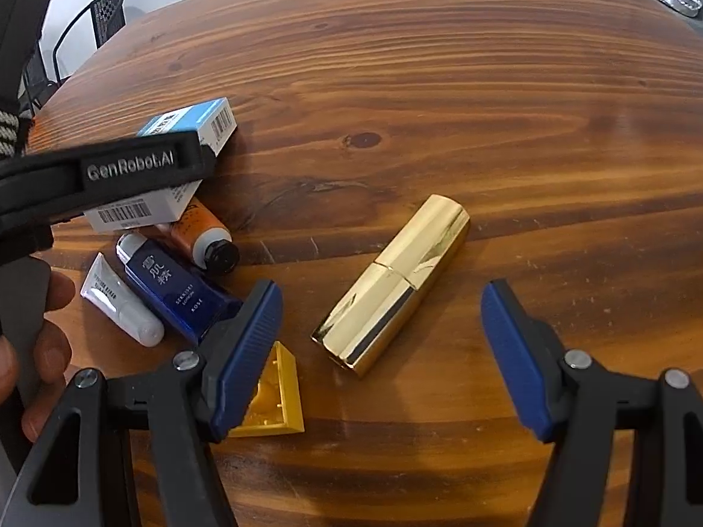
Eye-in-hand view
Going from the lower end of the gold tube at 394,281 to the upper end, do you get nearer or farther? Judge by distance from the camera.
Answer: Farther.
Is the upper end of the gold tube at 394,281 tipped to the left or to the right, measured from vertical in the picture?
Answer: Right.
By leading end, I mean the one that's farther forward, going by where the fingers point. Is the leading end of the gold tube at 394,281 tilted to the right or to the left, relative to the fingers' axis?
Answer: Right.
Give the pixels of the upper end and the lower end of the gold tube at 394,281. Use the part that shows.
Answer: 456,202 and 330,357
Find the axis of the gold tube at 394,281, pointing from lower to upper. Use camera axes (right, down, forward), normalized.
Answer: x=0.64, y=-0.71, z=0.29
